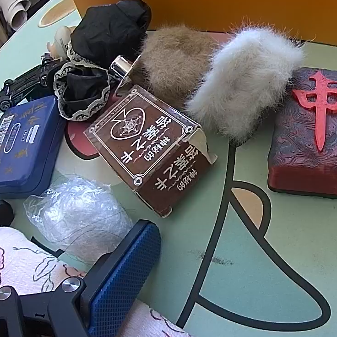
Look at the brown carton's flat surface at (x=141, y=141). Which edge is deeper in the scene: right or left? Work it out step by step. Normal (right, down, forward): x=-0.38, y=-0.49, z=-0.78
Result: left
